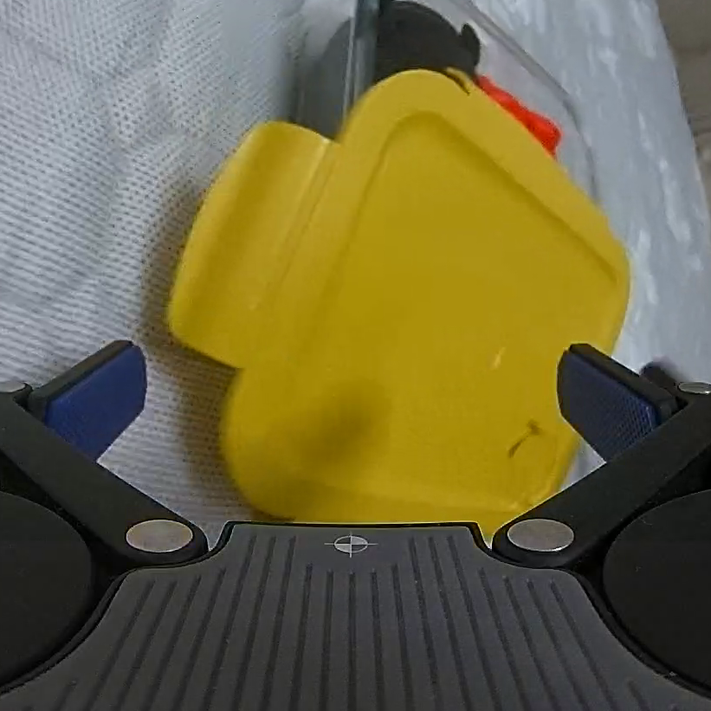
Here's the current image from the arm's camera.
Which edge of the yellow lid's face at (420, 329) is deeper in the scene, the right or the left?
Right.
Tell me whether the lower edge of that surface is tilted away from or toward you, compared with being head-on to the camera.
Away.
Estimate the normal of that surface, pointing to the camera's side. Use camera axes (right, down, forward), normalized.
x=0.61, y=0.19, z=-0.77
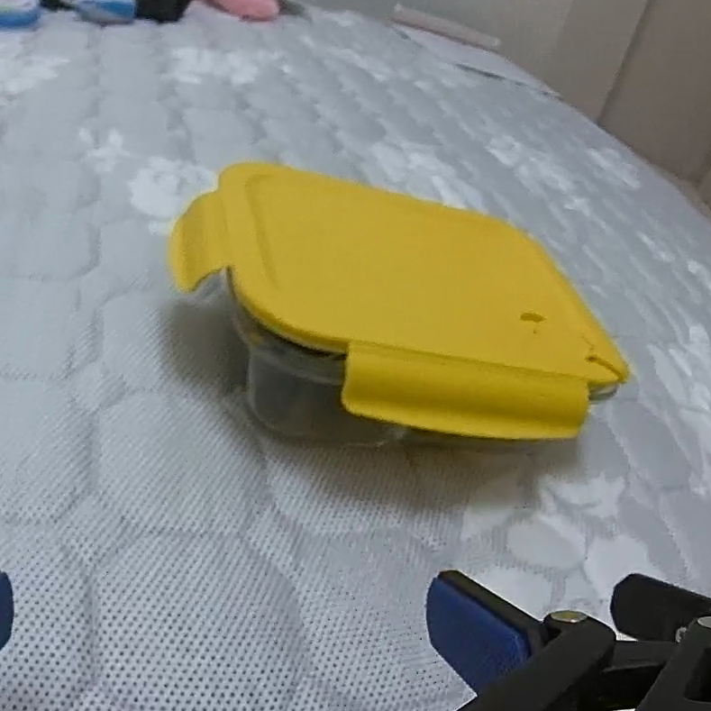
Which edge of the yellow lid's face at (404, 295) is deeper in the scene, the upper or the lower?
Upper.
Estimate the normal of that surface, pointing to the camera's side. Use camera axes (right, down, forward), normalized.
x=0.35, y=-0.74, z=-0.57
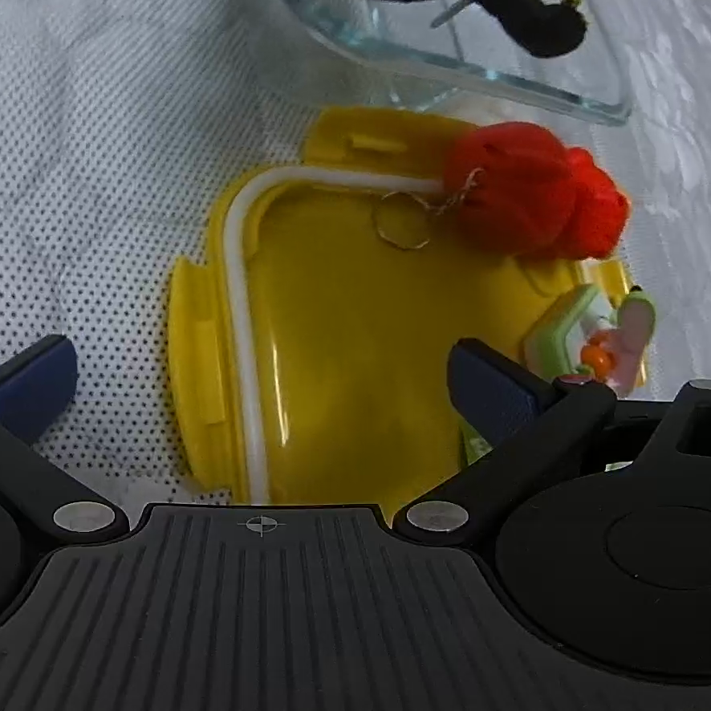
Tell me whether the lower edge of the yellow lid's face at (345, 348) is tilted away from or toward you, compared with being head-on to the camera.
Toward.
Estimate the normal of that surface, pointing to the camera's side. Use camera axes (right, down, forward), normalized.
x=0.56, y=-0.16, z=-0.81
